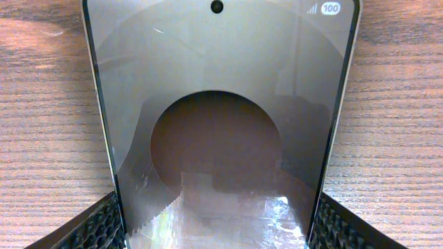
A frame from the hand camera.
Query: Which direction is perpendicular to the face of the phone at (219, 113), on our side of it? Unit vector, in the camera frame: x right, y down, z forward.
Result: [-0.01, 0.36, -0.93]
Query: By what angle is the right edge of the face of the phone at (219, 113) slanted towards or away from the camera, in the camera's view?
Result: Towards the camera by 1 degree
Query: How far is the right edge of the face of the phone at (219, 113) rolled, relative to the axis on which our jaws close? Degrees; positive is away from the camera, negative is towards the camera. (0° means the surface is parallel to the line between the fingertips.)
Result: 0
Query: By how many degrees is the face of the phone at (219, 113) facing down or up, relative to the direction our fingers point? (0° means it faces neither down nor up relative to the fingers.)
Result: Up by 5 degrees
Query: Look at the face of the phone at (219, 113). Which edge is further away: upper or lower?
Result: The lower edge
